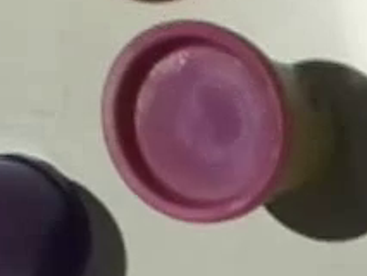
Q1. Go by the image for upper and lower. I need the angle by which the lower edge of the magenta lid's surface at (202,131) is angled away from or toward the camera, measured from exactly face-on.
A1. Toward the camera by 3°.

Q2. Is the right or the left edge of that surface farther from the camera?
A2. The left edge.

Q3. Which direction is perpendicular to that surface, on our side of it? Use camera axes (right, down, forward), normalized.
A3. [-0.53, -0.04, -0.85]

